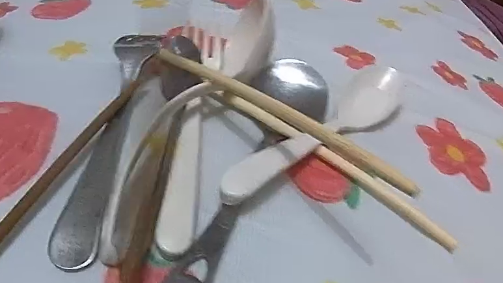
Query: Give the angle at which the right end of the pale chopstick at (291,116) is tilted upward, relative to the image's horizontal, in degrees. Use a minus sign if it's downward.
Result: -29
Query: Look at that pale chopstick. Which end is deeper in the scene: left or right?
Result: the left end
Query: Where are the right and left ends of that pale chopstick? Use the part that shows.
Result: (417,194) and (157,52)
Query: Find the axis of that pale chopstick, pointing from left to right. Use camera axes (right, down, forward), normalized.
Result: [0.64, 0.40, -0.65]
